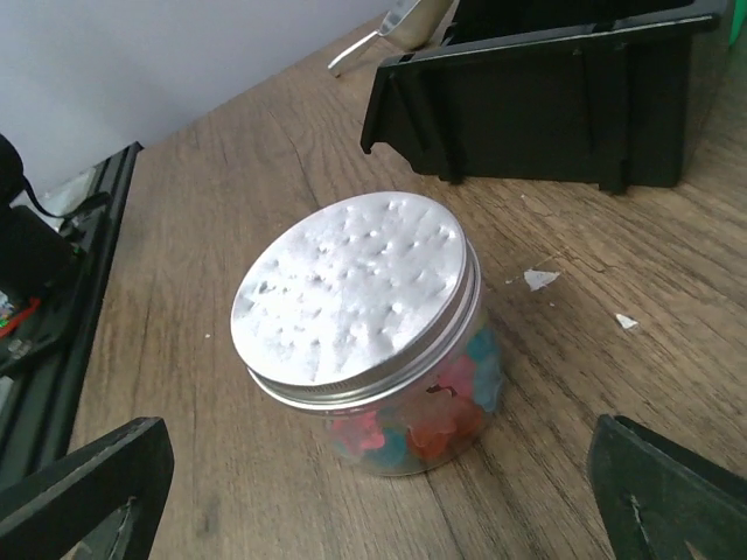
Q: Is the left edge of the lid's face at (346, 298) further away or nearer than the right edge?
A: Further away.
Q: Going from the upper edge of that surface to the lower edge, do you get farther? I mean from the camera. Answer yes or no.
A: No.
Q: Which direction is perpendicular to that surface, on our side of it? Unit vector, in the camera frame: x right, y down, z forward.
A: [-0.37, -0.64, -0.67]
